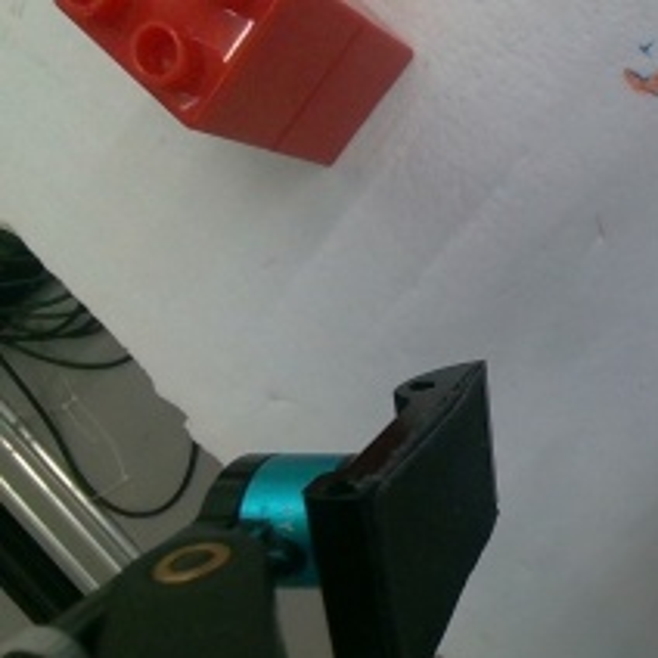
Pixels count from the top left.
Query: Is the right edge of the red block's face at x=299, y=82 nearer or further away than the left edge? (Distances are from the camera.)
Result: Further away
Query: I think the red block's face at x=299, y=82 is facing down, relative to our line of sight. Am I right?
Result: Yep
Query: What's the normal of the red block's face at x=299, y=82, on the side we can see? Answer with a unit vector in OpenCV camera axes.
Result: (0.64, 0.66, -0.39)
